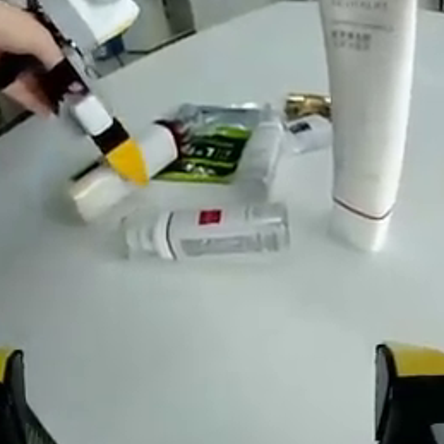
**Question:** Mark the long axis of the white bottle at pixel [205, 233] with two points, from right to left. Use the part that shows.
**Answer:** [288, 227] and [123, 238]

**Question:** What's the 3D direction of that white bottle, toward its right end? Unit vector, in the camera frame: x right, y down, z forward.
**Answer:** [0.98, -0.07, -0.19]

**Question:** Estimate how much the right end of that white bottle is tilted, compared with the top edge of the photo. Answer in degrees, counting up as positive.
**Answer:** 4

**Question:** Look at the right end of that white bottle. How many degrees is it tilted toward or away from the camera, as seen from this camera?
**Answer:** Toward by 14°.

